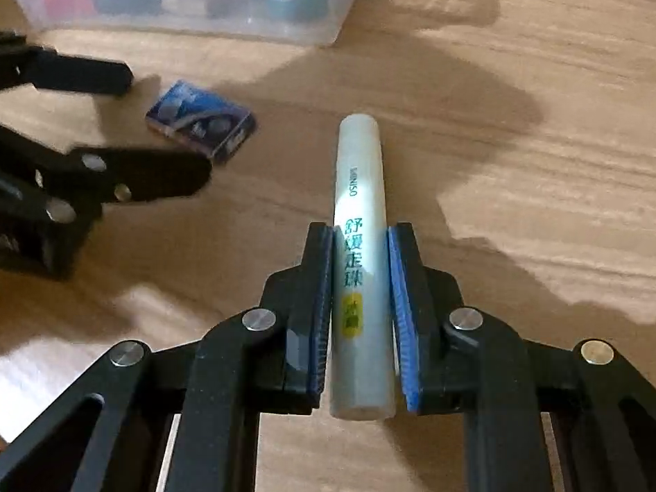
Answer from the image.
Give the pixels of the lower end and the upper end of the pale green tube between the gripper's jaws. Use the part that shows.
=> (x=361, y=421) and (x=359, y=114)
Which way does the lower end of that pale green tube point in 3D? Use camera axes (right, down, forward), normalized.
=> x=-0.04, y=0.84, z=-0.53
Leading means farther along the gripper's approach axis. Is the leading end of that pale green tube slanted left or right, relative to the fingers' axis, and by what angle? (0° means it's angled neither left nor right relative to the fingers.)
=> 0 degrees
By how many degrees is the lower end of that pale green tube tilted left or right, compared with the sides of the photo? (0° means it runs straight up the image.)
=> 0 degrees
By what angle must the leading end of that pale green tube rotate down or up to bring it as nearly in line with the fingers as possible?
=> turn it down by 28 degrees
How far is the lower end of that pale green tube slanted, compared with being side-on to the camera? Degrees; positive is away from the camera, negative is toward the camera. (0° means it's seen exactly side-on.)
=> -34
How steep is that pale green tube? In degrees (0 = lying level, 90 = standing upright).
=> 8 degrees
